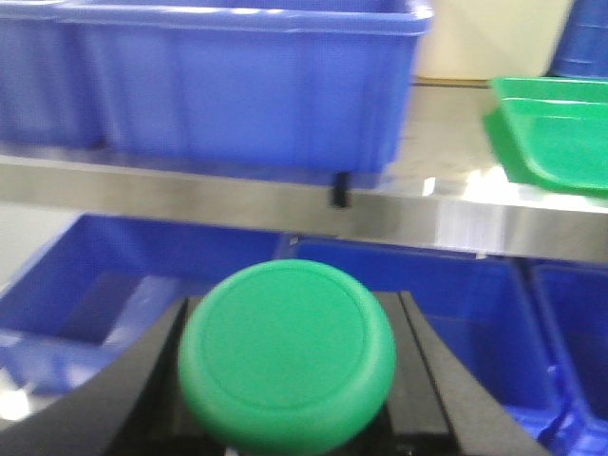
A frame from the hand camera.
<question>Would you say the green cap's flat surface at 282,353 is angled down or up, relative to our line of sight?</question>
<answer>Up.</answer>
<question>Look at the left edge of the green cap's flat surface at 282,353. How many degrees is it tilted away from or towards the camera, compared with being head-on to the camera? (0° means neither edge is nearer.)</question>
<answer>6° away.</answer>
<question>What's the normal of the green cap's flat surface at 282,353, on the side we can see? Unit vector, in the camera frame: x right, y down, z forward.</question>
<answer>[-0.06, -0.77, -0.64]</answer>
